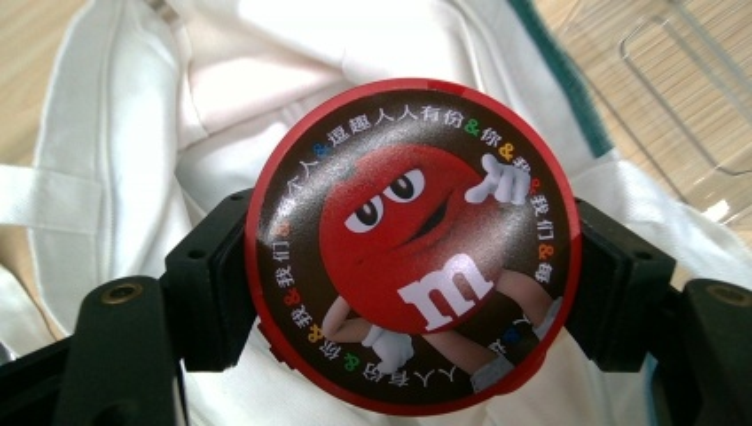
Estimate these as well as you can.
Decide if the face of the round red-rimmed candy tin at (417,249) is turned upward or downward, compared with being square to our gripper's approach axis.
up
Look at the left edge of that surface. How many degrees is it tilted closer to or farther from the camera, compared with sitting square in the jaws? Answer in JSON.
{"direction": "none", "degrees": 0}
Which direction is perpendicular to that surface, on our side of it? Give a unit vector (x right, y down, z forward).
[0.00, 0.02, -1.00]
